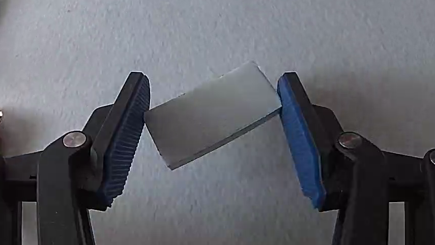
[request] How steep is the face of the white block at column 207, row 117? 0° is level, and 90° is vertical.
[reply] 11 degrees
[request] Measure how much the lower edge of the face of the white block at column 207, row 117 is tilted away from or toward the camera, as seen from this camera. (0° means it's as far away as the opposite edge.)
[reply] toward the camera by 22 degrees
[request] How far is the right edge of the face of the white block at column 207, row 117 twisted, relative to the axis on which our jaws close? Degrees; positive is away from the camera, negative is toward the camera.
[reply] 0
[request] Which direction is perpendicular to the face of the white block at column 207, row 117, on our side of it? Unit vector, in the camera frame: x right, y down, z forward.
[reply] [0.01, -0.37, -0.93]
